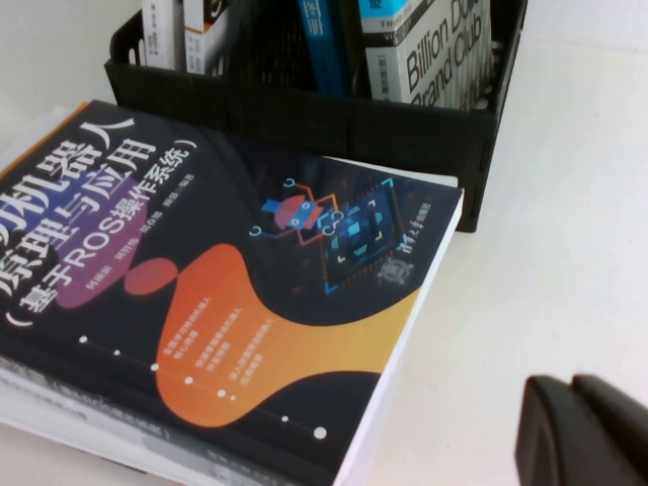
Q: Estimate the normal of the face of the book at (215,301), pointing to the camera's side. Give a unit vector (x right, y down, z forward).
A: (-0.05, -0.70, -0.72)
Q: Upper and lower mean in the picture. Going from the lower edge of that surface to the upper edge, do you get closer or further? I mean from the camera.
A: Further
